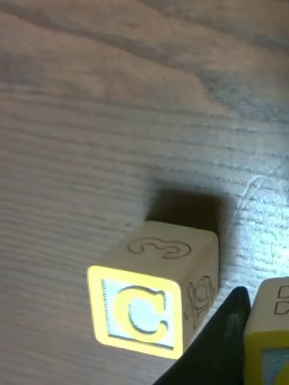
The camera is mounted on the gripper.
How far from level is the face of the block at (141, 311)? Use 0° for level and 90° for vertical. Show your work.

Normal (right, down, forward): [-0.50, 0.35, -0.80]
Up: [-0.52, 0.35, -0.78]
Result: 2 degrees.

